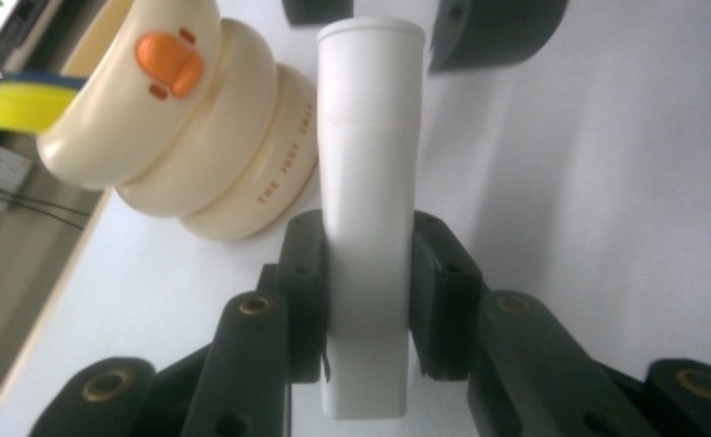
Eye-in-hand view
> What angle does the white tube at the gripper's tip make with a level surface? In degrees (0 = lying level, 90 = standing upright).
28 degrees.
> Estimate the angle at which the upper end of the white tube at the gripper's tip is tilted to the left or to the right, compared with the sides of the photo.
0 degrees.
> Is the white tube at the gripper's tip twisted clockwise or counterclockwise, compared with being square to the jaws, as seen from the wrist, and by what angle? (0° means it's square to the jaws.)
CCW by 1 degree.
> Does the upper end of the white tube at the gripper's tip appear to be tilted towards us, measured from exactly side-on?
Yep.
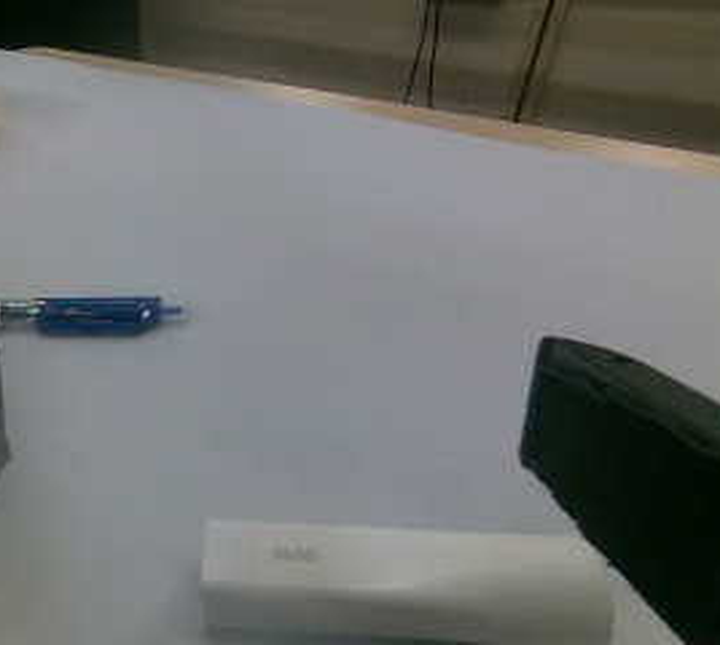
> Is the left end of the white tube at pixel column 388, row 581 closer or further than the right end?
Closer.
